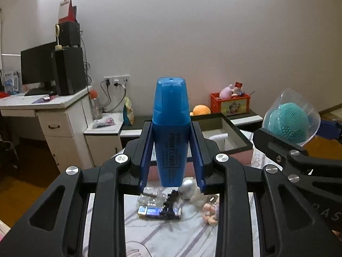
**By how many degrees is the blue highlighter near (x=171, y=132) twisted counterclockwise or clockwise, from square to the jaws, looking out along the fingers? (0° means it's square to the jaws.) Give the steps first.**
Ends: lower (x=171, y=186); upper (x=171, y=77)
Axis, upper to lower (right, down, forward): (0.00, 0.84, 0.55)
Fingers: (-0.02, -0.51, 0.86)
Result: 1 deg CCW

